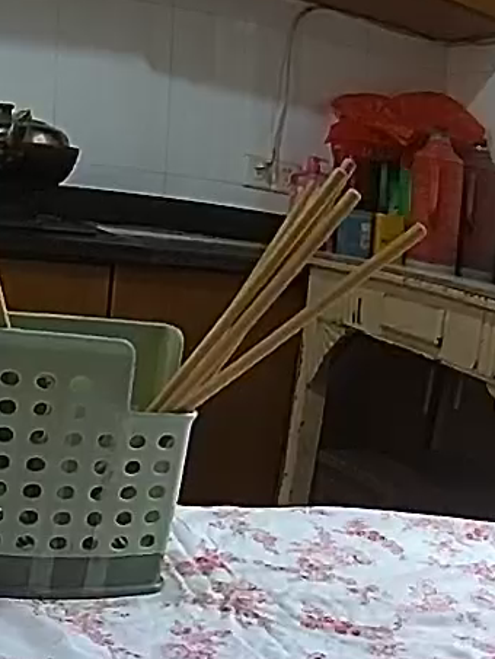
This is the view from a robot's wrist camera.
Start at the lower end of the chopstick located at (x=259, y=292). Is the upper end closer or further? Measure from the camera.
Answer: further
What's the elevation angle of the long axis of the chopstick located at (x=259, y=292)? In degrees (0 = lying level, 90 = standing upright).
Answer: 58°
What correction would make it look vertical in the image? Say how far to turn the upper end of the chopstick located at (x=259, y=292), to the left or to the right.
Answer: turn it to the left by 38°
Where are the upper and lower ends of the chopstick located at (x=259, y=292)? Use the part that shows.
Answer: (x=354, y=166) and (x=160, y=416)
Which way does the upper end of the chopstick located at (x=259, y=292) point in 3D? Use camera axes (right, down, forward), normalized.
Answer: (0.63, -0.77, 0.10)
